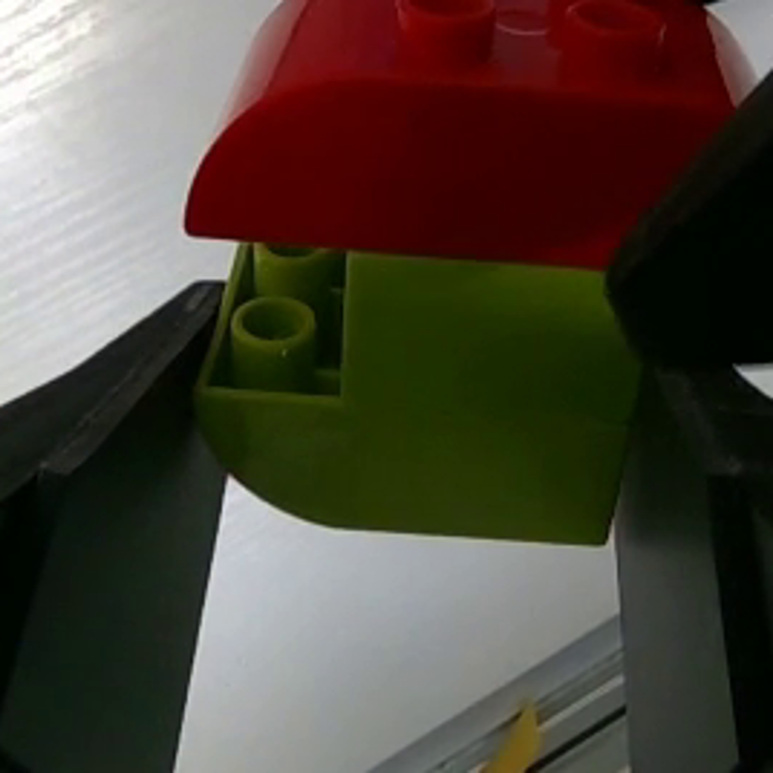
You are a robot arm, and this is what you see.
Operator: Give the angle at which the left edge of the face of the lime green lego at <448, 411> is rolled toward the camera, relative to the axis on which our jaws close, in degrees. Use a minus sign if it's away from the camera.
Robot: 0
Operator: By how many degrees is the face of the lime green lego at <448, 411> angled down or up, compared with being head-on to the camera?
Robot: Down by 41 deg.
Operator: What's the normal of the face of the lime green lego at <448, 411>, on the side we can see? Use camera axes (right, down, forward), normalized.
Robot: (-0.06, 0.64, -0.77)
